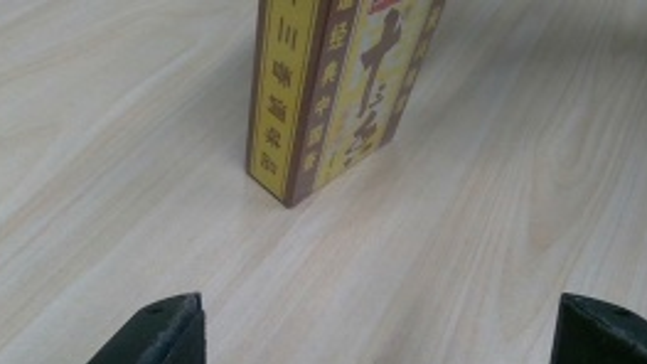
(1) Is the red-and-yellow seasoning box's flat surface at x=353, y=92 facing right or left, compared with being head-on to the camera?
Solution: right
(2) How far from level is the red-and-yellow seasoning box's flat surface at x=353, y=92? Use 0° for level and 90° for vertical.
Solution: 88°
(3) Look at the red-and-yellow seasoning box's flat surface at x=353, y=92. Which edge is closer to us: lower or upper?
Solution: the upper edge
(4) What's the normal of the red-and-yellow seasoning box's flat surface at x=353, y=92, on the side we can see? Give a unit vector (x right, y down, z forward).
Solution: x=0.71, y=0.56, z=-0.43
